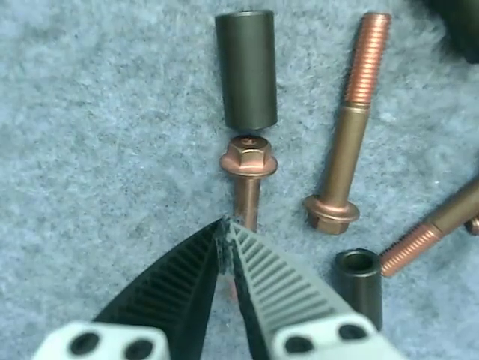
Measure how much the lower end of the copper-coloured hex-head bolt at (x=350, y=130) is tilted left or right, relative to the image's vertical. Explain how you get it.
Ends: lower (x=325, y=232); upper (x=379, y=13)
Result: 14 degrees left

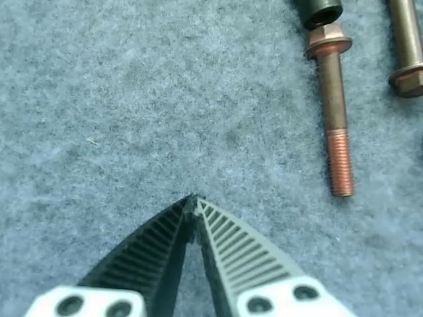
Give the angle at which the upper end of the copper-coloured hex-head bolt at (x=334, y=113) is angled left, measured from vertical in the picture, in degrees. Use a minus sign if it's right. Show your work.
Ends: upper (x=325, y=25); lower (x=343, y=196)
Result: 6

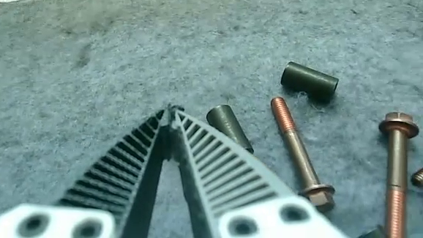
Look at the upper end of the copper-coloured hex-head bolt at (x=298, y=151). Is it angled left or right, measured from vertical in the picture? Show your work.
Ends: upper (x=275, y=97); lower (x=324, y=212)
Result: left

